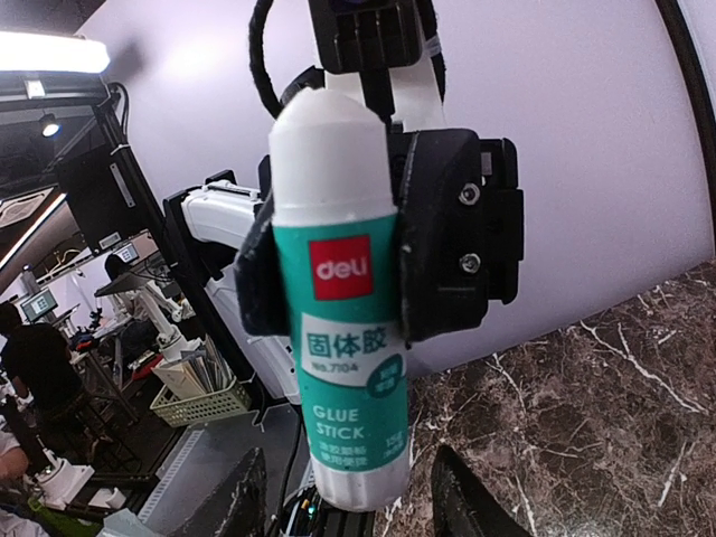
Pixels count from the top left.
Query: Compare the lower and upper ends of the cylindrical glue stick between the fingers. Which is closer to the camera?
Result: The upper end
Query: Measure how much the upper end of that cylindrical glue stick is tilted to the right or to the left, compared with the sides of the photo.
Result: To the left by 7 deg
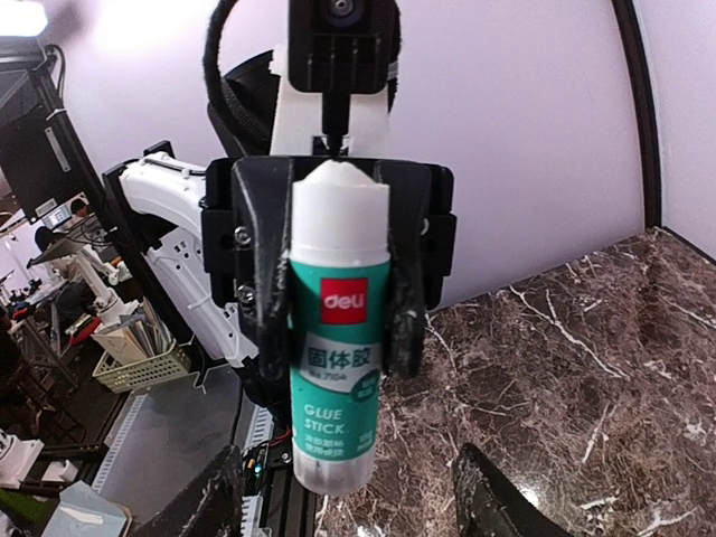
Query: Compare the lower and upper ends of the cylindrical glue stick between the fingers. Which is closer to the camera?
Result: The upper end
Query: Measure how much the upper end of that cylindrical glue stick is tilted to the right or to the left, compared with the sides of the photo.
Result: To the right by 2 deg
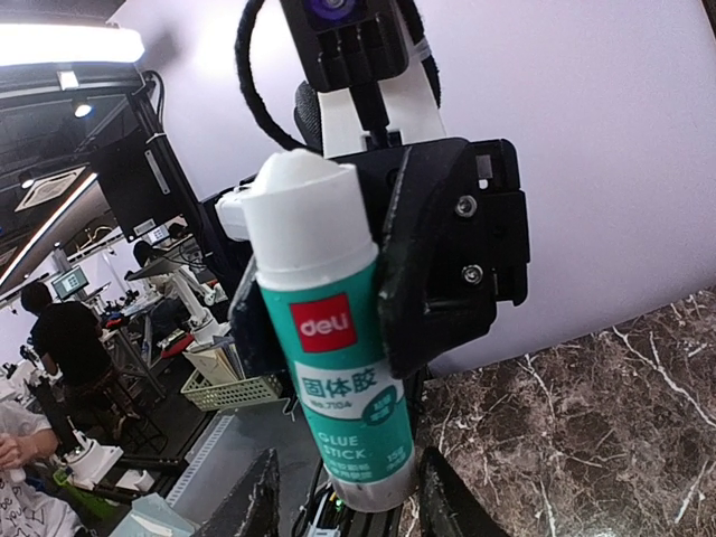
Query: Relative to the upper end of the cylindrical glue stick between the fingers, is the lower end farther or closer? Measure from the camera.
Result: Farther
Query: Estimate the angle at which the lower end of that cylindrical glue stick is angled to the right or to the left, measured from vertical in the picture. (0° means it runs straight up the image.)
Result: To the right by 15 deg
